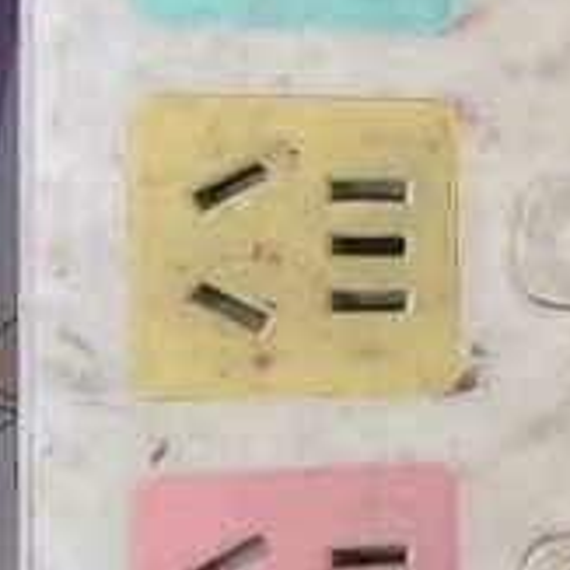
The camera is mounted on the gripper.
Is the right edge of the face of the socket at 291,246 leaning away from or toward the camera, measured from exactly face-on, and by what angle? 12° toward the camera
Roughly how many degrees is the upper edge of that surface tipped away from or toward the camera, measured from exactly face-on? 0°
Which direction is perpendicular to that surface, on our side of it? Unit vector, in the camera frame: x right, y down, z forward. [-0.21, 0.02, -0.98]
